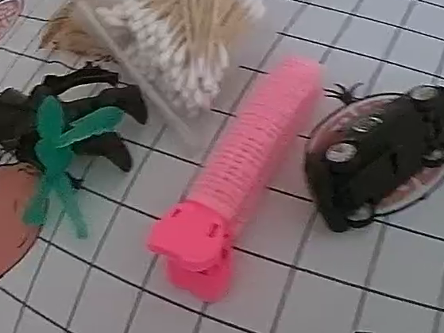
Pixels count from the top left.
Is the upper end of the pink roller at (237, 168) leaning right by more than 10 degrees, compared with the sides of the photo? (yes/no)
Yes
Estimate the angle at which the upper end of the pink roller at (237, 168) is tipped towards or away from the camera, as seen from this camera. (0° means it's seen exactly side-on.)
Away from the camera by 30 degrees
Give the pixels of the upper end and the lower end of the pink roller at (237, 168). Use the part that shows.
(311, 58) and (176, 285)
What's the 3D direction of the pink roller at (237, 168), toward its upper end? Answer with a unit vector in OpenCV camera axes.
[0.50, -0.74, 0.45]
